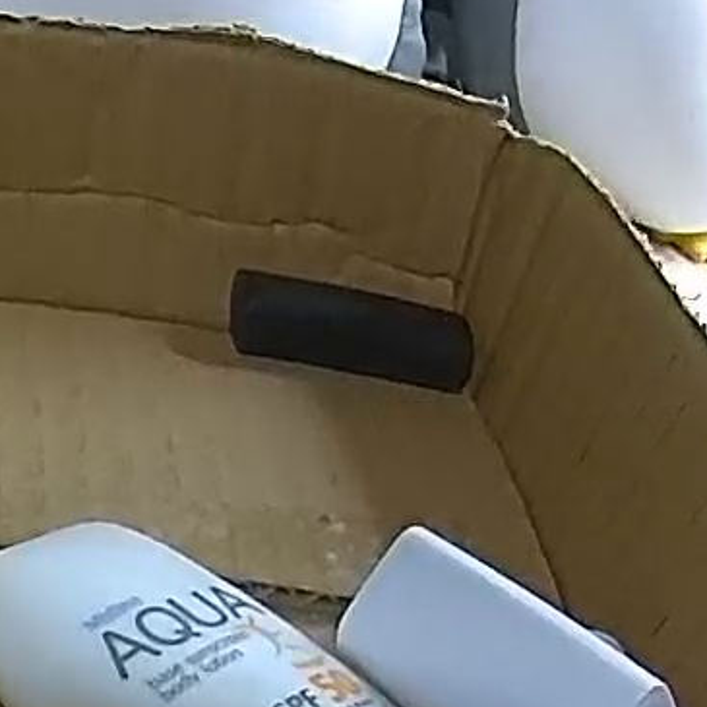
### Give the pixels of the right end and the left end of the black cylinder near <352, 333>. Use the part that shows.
<476, 359> and <227, 312>

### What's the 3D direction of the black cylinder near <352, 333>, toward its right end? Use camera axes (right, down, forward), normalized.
(0.92, 0.10, 0.39)

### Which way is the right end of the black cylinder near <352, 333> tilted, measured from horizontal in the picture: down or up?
down

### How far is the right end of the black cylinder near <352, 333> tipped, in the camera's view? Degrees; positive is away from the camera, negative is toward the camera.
23

